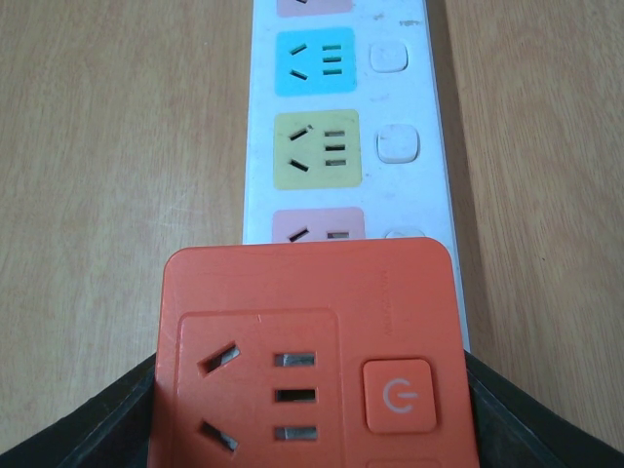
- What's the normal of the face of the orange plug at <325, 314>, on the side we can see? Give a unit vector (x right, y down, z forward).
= (-0.06, -0.30, -0.95)
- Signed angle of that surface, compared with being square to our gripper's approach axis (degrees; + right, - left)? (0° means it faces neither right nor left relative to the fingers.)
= -4
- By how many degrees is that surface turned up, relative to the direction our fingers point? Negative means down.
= 44
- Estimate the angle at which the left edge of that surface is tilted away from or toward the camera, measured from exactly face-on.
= Away by 1°.
